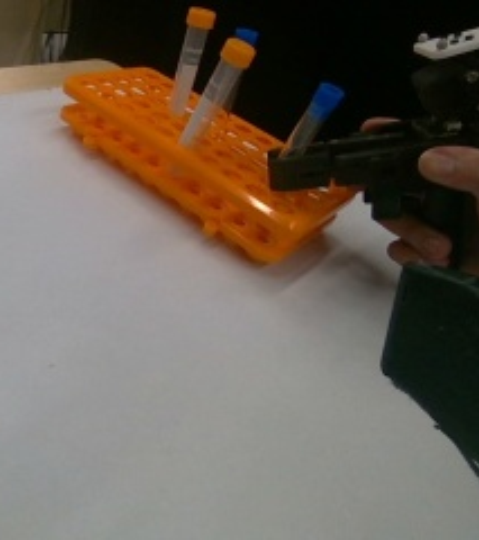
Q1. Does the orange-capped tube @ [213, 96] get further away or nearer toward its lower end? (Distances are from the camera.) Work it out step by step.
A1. Ends: lower [185, 146]; upper [244, 41]
Axis, upper to lower (right, down, forward): [-0.52, 0.65, 0.55]
Result: further away

